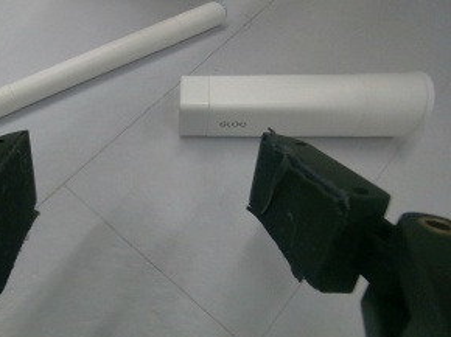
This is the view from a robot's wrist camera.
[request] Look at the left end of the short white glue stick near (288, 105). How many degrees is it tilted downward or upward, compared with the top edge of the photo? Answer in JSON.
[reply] {"direction": "none", "degrees": 0}
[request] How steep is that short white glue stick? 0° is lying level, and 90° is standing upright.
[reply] 1 degree
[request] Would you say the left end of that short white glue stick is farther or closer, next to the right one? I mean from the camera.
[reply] closer
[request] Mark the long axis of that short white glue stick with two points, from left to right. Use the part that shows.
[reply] (179, 106) and (433, 105)
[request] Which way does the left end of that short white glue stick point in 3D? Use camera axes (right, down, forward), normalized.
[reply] [-0.99, -0.03, -0.12]
